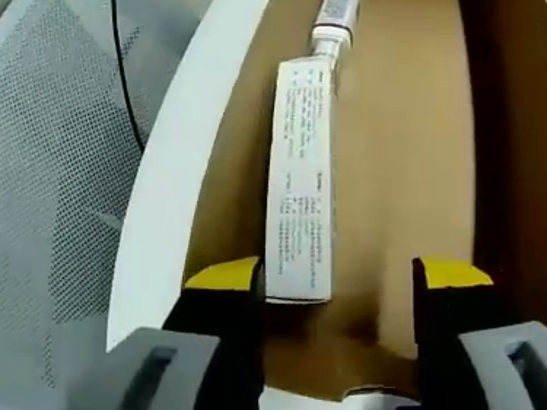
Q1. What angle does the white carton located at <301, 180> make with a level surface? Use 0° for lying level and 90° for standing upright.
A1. 1 degree.

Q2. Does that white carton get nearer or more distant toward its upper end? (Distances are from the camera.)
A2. More distant.

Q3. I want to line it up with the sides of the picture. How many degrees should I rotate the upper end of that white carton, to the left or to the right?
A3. Turn it 1 degree left.

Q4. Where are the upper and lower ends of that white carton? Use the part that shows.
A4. <306, 56> and <300, 302>

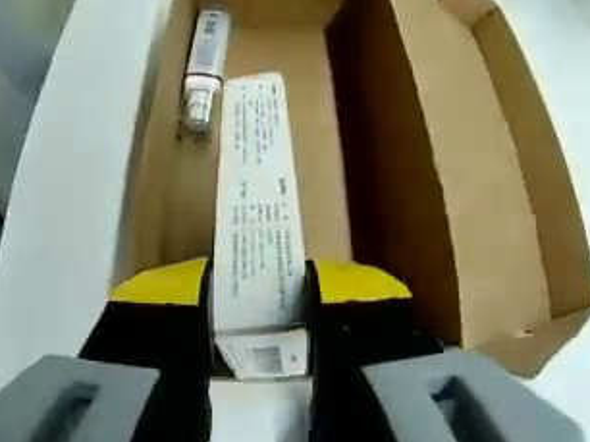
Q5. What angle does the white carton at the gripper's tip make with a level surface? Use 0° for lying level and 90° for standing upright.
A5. 12 degrees.

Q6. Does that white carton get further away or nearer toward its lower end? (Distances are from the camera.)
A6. Nearer.

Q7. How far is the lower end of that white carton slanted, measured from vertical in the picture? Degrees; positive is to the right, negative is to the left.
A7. -1

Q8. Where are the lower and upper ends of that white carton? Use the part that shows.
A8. <256, 377> and <259, 74>

